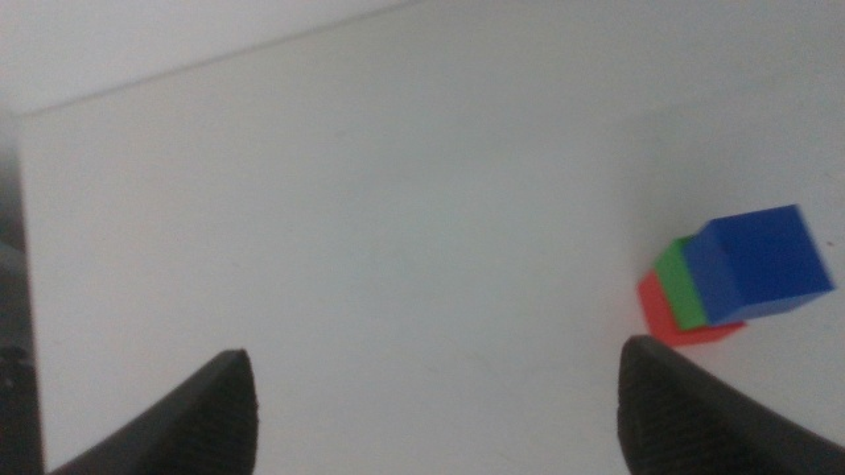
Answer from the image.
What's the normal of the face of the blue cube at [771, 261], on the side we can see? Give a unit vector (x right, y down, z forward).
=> [-0.07, -0.35, -0.93]
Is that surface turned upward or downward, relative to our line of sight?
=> Upward
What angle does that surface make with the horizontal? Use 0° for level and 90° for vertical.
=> 2 degrees
